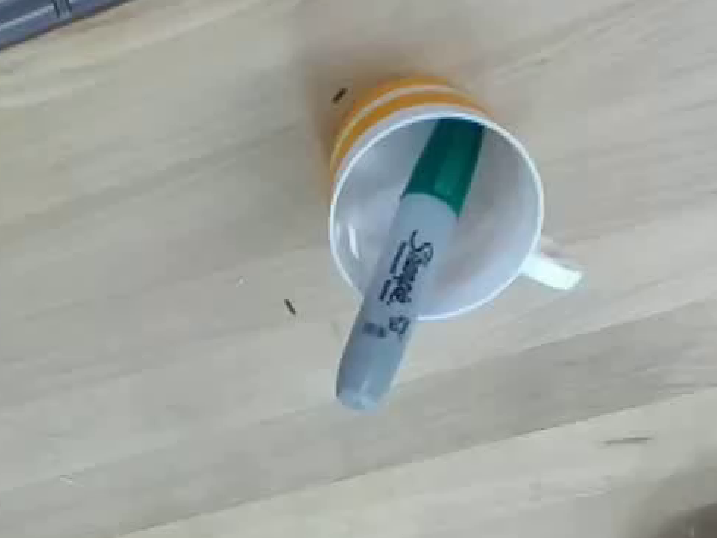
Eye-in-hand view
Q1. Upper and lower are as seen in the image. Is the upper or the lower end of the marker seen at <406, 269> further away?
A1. The upper end.

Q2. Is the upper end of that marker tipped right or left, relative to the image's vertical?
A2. Right.

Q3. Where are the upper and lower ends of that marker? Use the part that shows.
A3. <464, 119> and <352, 408>

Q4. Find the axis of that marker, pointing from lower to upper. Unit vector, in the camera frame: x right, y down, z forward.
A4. x=0.30, y=-0.78, z=0.54

